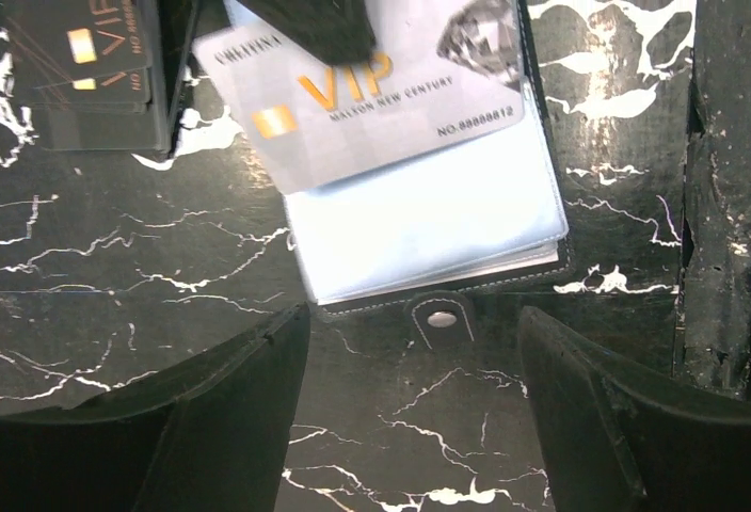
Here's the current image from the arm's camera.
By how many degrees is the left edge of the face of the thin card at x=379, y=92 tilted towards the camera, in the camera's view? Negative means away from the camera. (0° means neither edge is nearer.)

3

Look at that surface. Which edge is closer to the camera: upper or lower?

Upper.

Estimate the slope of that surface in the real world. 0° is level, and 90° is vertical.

33 deg.

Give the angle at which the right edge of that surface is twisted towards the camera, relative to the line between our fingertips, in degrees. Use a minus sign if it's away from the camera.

-7

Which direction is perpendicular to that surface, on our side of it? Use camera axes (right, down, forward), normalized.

[0.05, 0.65, -0.76]

